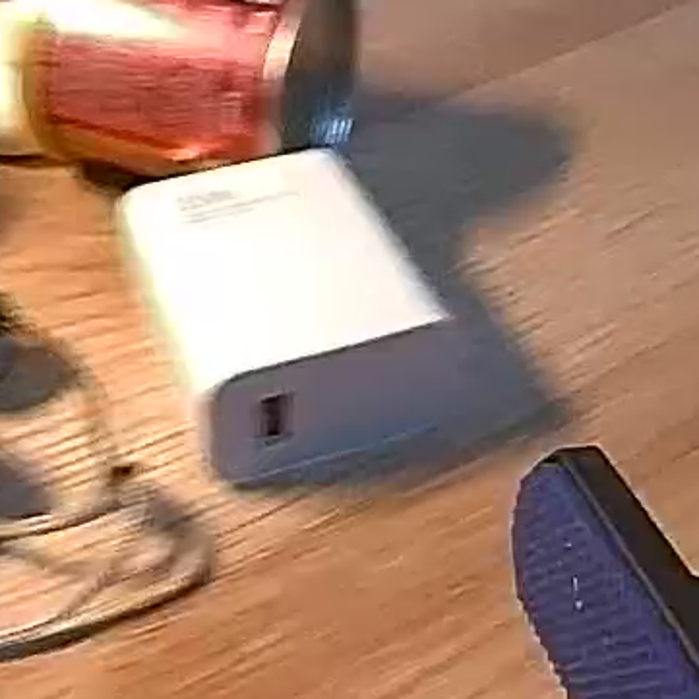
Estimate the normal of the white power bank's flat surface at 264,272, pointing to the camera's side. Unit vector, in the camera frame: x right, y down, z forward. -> [0.03, -0.71, -0.70]
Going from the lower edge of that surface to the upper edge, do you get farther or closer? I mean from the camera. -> Farther.
